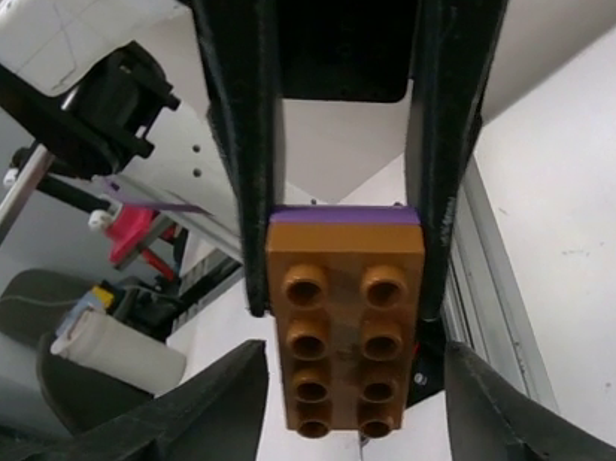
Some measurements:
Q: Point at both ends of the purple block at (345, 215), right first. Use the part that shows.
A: (418, 216) and (272, 214)
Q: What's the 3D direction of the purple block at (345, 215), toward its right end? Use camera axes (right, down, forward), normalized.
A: [0.99, 0.01, -0.11]
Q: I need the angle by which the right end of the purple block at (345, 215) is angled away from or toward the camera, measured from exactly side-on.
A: 3° toward
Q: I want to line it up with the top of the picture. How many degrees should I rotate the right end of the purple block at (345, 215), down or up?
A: turn it 1° up
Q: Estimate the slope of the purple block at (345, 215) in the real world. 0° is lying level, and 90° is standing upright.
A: 42°
